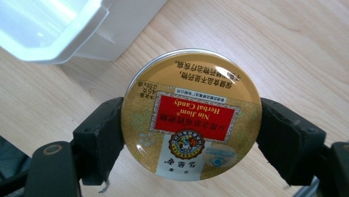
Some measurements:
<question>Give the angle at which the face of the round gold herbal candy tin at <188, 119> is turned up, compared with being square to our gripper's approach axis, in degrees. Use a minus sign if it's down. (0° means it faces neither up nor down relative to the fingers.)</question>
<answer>0</answer>
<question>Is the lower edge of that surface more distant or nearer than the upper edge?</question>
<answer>more distant</answer>
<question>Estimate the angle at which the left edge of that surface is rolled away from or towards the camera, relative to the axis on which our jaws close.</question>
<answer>1 degree towards</answer>
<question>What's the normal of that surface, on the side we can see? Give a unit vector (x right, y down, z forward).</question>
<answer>x=0.02, y=0.30, z=-0.95</answer>
